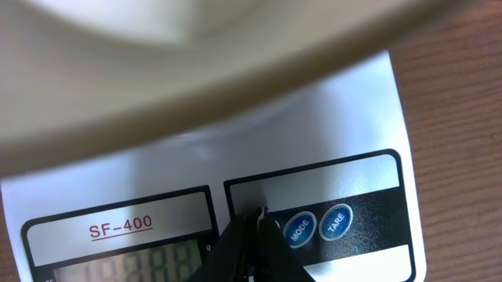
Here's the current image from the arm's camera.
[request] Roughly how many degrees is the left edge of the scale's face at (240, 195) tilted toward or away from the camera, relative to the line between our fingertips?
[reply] Toward by 4 degrees.
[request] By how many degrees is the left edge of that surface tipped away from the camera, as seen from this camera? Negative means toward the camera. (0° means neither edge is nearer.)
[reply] -1
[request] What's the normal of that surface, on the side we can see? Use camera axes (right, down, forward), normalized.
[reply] [0.05, 0.03, -1.00]
